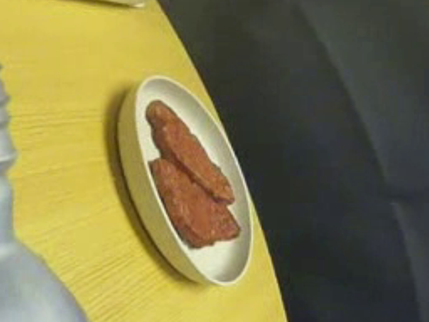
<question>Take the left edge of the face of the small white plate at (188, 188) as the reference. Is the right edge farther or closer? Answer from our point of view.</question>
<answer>farther</answer>
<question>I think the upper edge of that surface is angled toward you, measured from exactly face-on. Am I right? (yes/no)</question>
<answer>no</answer>
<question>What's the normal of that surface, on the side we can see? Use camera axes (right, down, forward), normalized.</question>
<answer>x=0.82, y=-0.41, z=-0.40</answer>
